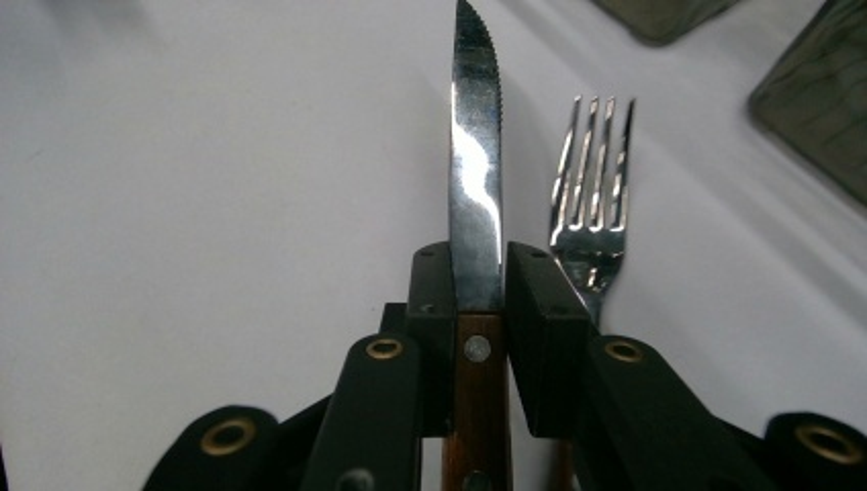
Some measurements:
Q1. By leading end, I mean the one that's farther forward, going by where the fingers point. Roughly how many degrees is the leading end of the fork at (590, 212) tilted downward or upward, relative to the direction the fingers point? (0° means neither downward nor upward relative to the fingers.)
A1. 48° upward.

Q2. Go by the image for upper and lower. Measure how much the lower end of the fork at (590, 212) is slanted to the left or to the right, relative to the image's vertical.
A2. 0°.

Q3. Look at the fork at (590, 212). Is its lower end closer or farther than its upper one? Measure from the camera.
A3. Closer.

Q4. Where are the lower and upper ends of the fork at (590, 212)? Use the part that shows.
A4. (589, 325) and (591, 96)

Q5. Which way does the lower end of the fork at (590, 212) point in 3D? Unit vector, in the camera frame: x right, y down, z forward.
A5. [-0.15, 0.90, -0.40]

